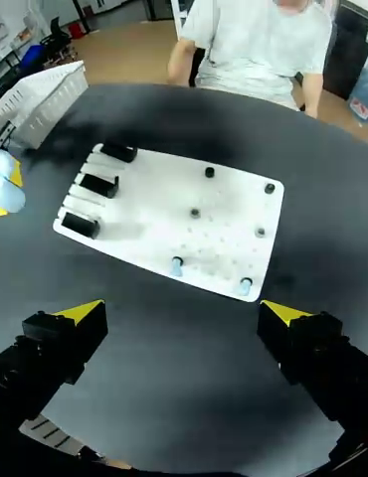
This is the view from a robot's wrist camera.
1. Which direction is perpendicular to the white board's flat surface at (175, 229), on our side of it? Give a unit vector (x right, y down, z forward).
x=-0.12, y=-0.25, z=-0.96
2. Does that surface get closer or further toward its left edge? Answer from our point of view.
further
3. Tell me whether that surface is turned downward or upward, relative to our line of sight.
up
